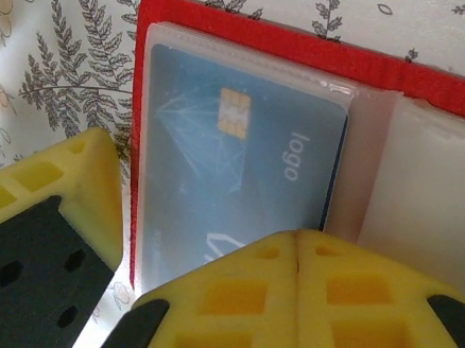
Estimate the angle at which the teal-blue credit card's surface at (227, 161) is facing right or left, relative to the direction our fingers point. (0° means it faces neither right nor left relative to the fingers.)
32 degrees left

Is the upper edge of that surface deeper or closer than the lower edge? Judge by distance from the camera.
closer

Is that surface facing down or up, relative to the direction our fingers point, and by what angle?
11 degrees up

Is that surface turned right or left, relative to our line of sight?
left

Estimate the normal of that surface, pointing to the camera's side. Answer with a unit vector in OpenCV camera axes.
[-0.63, 0.36, -0.69]

